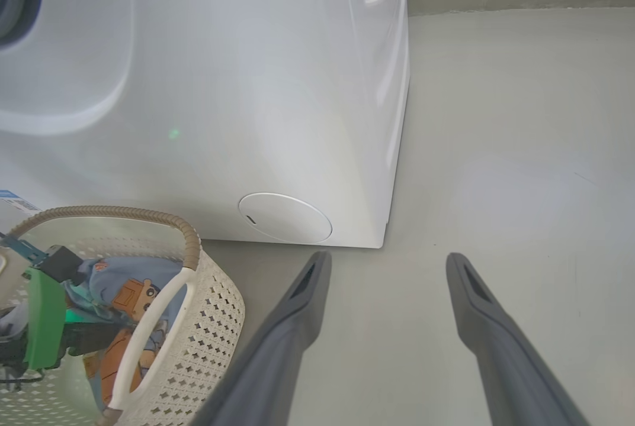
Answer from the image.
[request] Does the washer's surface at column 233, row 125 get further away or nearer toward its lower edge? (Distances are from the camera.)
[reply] Further away
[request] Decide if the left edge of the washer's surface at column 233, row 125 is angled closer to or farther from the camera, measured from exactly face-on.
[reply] Farther from the camera
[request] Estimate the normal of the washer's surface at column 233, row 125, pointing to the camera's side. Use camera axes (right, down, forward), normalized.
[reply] (-0.25, 0.82, -0.51)
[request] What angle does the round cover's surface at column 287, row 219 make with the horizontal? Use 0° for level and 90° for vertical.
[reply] 89°
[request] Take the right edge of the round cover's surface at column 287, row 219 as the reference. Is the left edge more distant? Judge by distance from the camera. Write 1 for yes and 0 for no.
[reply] 1
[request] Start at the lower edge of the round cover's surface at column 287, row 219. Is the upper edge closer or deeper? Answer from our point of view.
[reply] Closer
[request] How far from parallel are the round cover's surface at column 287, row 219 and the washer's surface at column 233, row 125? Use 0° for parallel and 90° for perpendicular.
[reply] 0°
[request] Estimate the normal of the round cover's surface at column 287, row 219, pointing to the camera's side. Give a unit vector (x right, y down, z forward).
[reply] (-0.25, 0.82, -0.51)
